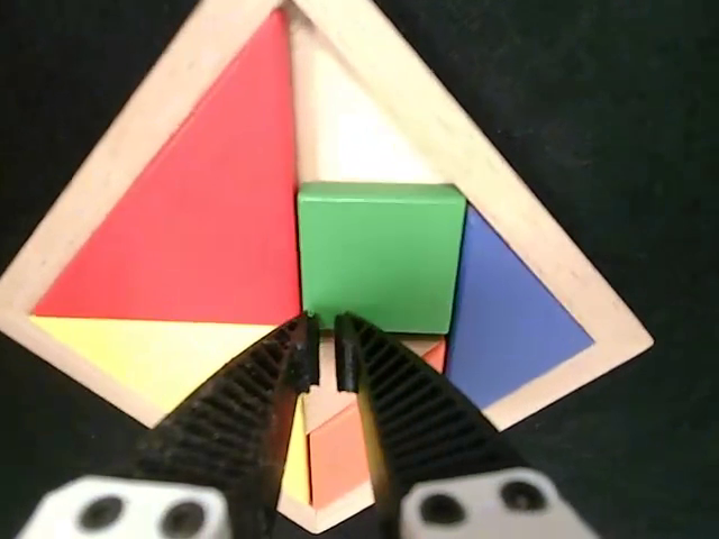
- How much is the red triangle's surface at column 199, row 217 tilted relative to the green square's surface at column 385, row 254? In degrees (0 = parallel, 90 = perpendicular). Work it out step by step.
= Normal (right, down, forward): x=-0.01, y=0.52, z=-0.86
Other normal: x=-0.02, y=0.49, z=-0.87
Result: 2 degrees
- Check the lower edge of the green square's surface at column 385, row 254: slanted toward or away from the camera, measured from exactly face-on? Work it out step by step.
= Normal (right, down, forward): x=-0.02, y=0.49, z=-0.87
Result: away from the camera
